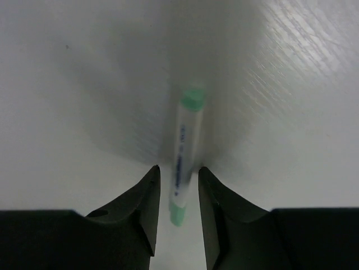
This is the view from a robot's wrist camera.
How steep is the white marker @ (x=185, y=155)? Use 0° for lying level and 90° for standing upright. 4°
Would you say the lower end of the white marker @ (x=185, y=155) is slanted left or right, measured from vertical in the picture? left
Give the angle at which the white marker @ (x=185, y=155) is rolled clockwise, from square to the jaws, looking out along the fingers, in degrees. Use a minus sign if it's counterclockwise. 7
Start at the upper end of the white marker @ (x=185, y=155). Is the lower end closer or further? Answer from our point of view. further
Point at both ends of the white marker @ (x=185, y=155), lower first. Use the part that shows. (x=174, y=225) and (x=196, y=87)
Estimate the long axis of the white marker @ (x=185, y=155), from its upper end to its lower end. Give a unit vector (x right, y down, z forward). [-0.11, 0.81, 0.58]
